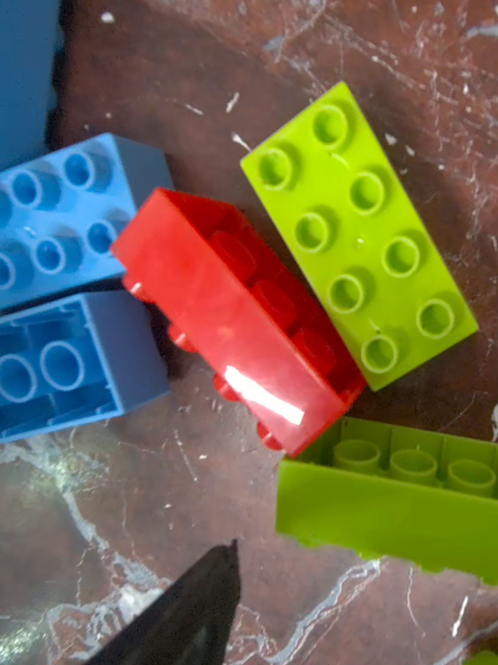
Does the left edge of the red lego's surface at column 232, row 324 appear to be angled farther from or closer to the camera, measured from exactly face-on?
Farther
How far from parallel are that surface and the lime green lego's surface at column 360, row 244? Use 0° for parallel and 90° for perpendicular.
1 degree
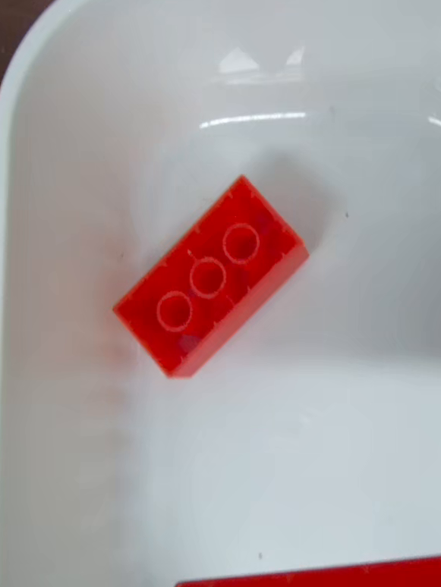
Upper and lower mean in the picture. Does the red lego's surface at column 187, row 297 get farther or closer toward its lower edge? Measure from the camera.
Closer
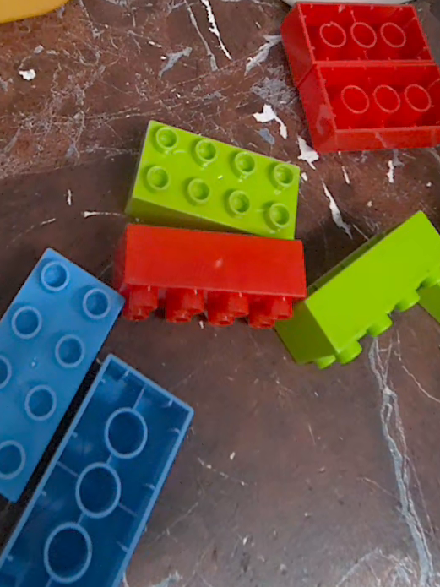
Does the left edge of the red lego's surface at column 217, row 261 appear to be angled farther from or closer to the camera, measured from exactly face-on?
Closer
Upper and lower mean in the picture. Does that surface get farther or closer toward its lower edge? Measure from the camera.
Closer
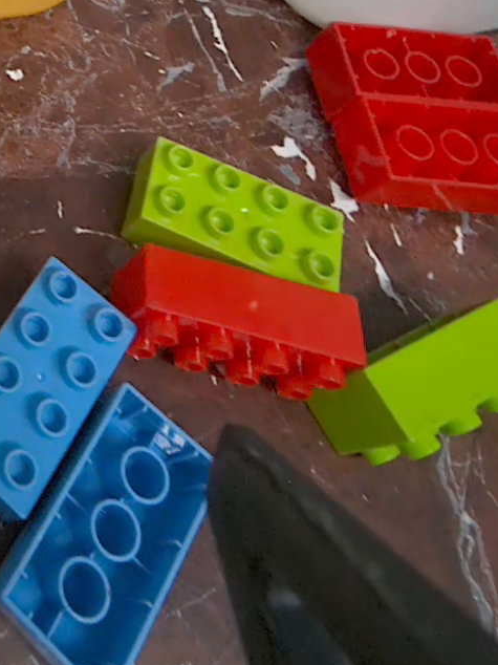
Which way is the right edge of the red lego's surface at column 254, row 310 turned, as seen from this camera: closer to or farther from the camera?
Farther
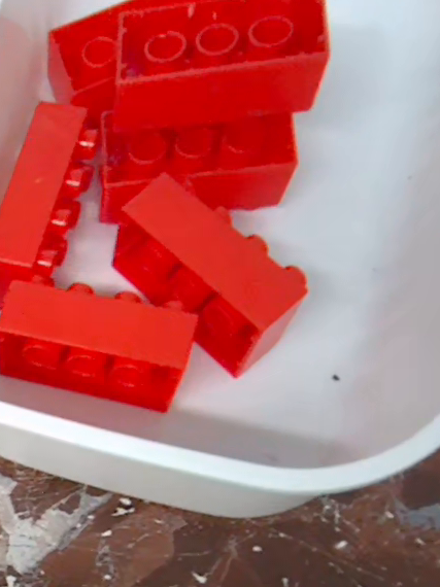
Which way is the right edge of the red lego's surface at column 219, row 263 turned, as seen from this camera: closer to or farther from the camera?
Farther
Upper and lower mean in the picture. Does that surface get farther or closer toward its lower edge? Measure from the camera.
Closer
